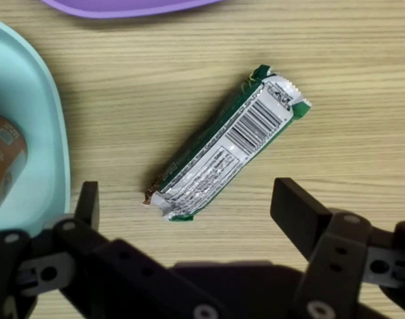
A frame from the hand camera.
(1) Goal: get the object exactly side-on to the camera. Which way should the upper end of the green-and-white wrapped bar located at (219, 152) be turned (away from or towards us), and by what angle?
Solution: Turn it 5 deg away from us
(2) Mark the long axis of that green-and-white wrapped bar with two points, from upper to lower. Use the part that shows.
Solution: (289, 80) and (156, 216)
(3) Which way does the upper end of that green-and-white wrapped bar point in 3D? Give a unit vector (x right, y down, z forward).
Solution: x=0.68, y=-0.72, z=-0.14
